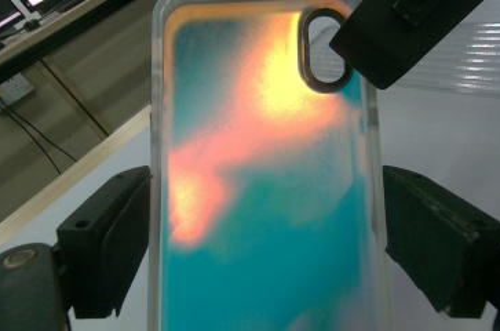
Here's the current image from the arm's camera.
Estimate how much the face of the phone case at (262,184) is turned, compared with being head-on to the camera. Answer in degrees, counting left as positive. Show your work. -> Normal (right, down, forward): [0.06, -0.05, -1.00]
Result: -6
